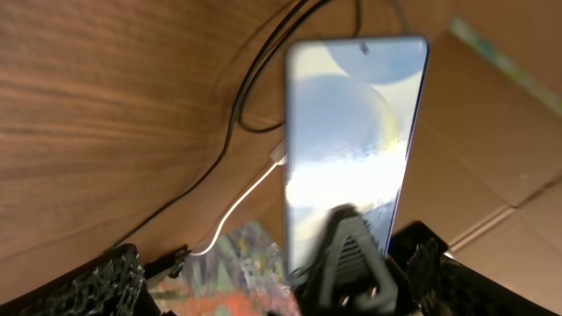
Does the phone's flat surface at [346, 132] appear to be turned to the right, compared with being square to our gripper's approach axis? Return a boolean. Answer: True
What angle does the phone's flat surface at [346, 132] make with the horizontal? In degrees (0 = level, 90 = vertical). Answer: 46 degrees
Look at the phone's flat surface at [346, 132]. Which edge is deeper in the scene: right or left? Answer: The right edge
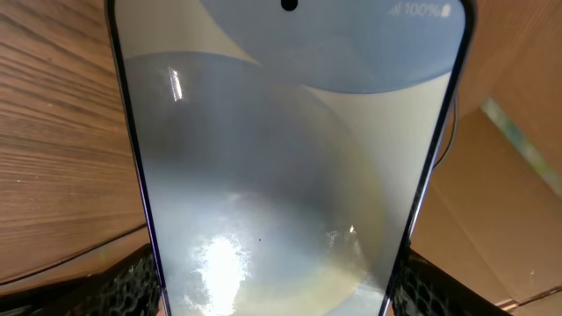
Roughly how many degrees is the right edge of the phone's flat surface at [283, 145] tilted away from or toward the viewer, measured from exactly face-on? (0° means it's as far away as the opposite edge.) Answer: 2 degrees toward the viewer
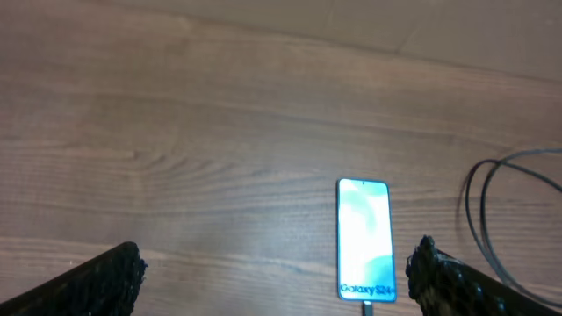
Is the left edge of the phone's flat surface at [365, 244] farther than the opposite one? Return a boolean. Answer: False
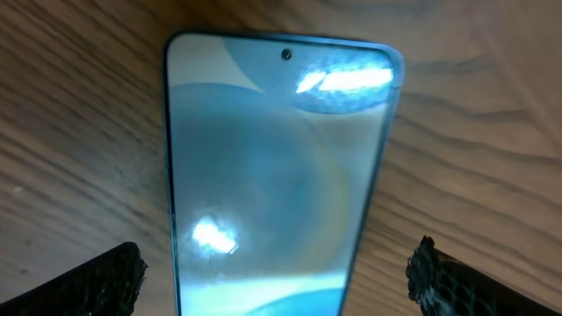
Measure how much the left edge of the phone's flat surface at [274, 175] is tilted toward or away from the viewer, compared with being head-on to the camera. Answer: 5 degrees toward the viewer
